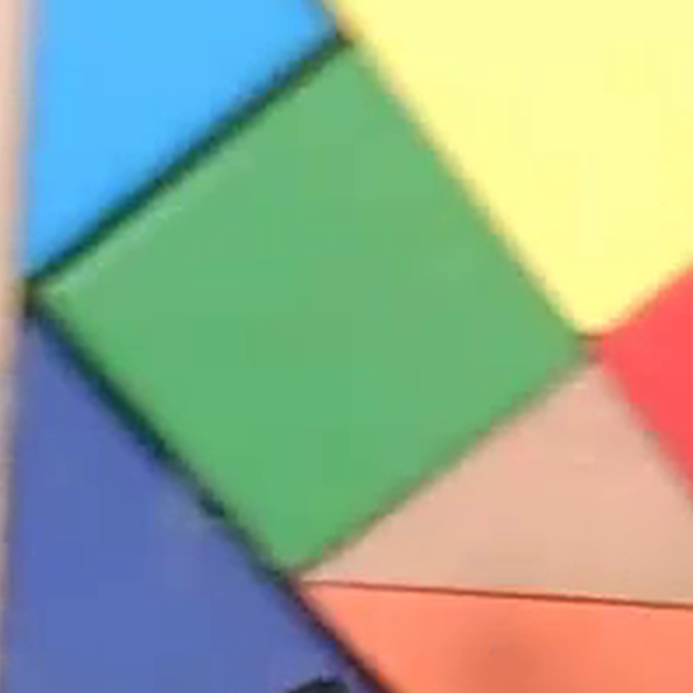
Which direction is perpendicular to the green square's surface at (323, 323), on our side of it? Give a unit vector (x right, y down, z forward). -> [0.12, 0.28, -0.95]
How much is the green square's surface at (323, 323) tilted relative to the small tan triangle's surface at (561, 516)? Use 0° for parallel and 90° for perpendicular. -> 3°
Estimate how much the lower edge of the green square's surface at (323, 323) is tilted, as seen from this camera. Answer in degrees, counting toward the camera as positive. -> -16
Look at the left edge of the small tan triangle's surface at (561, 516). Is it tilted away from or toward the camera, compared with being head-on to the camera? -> toward
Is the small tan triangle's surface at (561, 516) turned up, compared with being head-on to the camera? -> nope
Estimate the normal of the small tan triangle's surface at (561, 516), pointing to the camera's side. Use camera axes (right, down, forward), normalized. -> [0.16, 0.26, -0.95]
